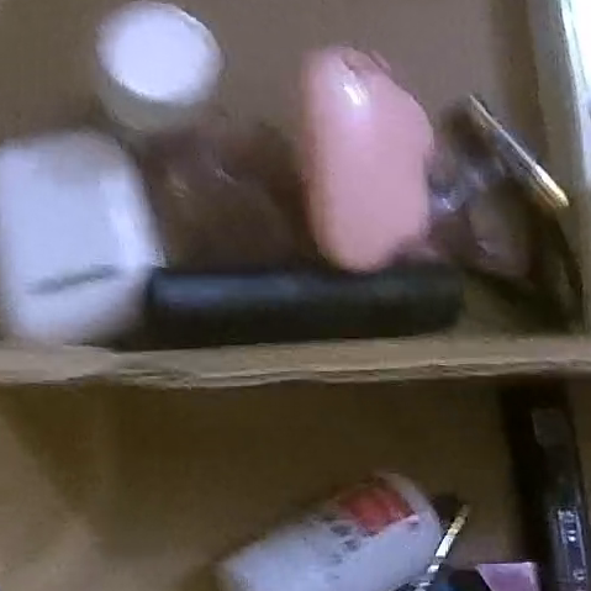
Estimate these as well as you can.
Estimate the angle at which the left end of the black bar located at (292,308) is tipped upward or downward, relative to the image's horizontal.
down by 2°
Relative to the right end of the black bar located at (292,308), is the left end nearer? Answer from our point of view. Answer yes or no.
yes
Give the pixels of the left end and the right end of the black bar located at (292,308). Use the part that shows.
(119,316) and (465,302)
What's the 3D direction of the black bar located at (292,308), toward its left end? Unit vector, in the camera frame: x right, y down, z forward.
(-0.89, 0.03, -0.45)
